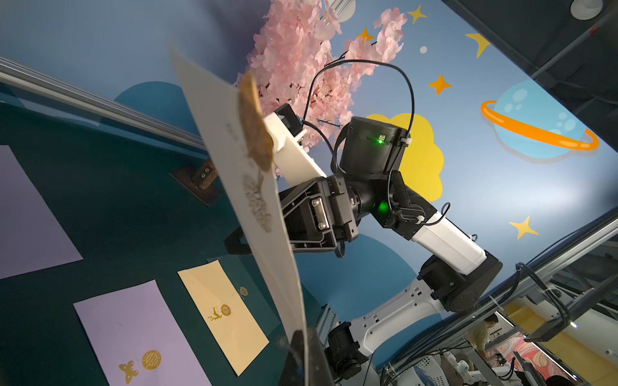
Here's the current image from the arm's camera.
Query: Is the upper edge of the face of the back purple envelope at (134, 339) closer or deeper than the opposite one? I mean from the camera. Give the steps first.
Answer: Normal (right, down, forward): x=0.73, y=-0.66, z=-0.17
Result: deeper
